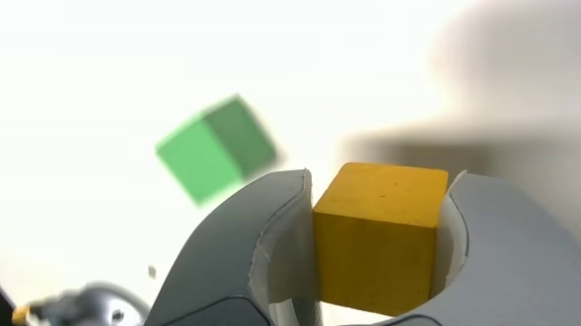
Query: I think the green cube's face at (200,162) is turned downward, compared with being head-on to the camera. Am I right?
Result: Yes
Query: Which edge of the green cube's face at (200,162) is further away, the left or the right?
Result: Left
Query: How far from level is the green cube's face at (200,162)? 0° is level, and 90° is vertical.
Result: 2 degrees
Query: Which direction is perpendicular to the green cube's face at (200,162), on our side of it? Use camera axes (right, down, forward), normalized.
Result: [-0.36, 0.37, -0.86]
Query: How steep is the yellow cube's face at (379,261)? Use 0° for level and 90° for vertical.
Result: 1 degree
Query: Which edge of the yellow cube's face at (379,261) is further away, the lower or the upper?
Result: Lower
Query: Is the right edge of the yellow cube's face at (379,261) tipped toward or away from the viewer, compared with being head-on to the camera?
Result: Toward
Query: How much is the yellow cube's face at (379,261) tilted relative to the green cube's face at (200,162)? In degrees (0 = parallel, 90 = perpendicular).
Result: 2 degrees
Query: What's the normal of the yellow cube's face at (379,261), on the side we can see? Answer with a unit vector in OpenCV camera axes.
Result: [-0.34, 0.39, -0.85]
